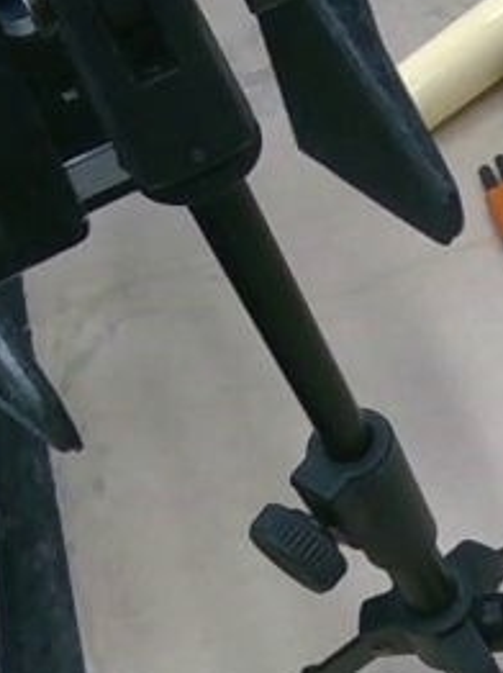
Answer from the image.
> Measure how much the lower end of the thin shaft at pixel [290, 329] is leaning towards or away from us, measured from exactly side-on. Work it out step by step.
Ends: lower [356, 457]; upper [219, 192]
Axis, upper to lower (right, down, forward): (0.37, 0.67, 0.64)
Result: Away by 41 deg
